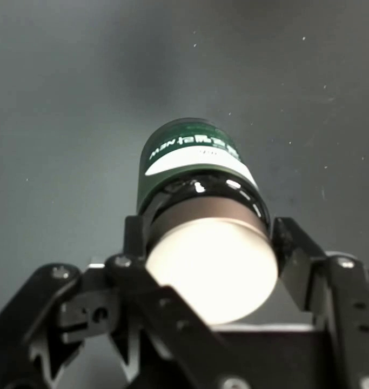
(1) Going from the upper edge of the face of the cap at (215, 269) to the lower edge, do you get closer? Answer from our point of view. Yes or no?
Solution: no
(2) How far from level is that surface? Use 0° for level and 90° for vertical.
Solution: 9°
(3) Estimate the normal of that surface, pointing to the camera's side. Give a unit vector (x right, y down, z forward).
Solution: [0.07, 0.39, -0.92]
